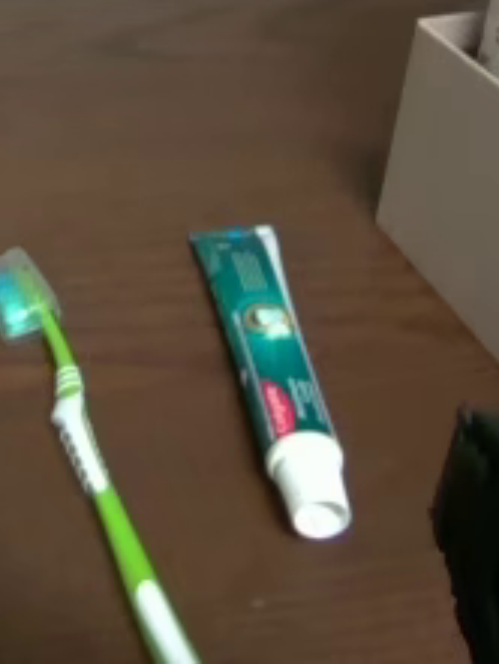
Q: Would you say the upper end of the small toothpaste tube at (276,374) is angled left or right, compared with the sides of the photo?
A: left
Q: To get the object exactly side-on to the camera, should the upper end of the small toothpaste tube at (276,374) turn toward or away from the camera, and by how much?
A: turn it toward the camera by 44°
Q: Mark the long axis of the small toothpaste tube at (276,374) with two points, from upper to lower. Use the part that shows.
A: (229,225) and (327,537)
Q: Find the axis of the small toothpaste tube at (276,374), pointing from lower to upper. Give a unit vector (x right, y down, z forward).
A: [-0.18, -0.68, 0.71]
